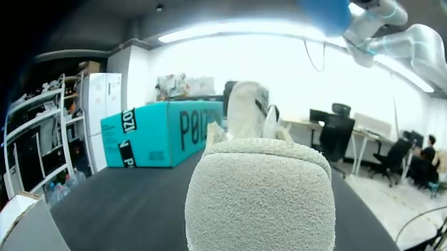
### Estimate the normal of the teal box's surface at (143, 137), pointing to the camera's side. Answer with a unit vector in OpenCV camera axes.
(-0.27, 0.12, -0.95)

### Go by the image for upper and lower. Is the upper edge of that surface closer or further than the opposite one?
Closer.

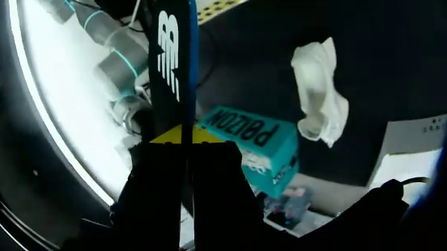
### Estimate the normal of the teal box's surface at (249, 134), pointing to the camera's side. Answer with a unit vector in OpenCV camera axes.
(-0.31, -0.75, -0.59)

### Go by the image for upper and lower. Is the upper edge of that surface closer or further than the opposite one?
Further.

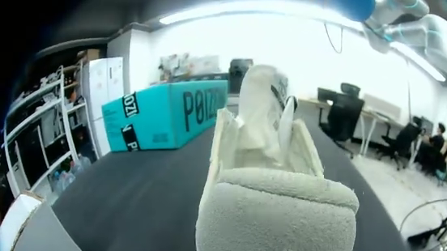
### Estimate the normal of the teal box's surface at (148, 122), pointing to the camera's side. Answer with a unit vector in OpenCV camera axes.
(-0.30, 0.26, -0.92)

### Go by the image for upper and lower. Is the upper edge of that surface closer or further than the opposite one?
Closer.

